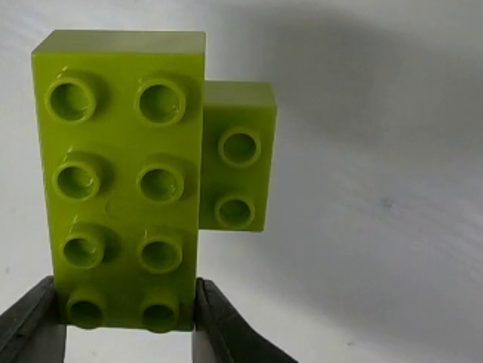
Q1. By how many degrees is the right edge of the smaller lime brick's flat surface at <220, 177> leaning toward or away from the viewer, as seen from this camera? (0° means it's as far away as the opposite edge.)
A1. away from the viewer by 3°

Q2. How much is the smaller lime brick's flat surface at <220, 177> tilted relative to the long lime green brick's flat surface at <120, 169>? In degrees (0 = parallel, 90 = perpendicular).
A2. 2°

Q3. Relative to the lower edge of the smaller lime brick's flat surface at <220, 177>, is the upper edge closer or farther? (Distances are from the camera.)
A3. closer

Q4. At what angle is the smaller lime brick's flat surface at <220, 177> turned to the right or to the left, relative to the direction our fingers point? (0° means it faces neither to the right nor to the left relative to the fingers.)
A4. to the left by 3°

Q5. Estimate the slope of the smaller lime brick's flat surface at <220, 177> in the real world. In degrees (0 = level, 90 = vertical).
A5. 17°

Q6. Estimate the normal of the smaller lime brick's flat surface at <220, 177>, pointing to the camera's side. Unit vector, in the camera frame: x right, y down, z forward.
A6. (0.08, 0.42, -0.90)

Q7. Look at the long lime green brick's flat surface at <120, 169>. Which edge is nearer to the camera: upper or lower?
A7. the upper edge

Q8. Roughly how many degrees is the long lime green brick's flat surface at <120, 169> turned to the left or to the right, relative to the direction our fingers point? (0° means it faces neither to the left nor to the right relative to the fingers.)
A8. to the left by 5°

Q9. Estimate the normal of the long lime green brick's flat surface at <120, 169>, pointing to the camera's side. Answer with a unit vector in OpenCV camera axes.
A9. (0.05, 0.43, -0.90)

